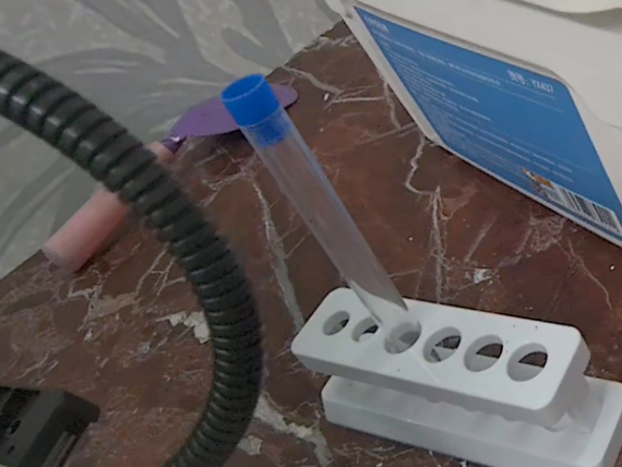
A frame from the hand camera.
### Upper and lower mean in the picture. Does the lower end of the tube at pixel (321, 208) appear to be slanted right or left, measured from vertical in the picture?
right

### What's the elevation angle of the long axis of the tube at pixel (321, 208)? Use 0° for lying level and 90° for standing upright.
85°

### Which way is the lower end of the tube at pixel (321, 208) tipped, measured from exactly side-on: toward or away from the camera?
away

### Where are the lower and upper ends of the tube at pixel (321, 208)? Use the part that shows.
(399, 324) and (237, 80)

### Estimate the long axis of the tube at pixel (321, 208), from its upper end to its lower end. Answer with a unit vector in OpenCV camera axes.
x=0.48, y=0.72, z=0.50

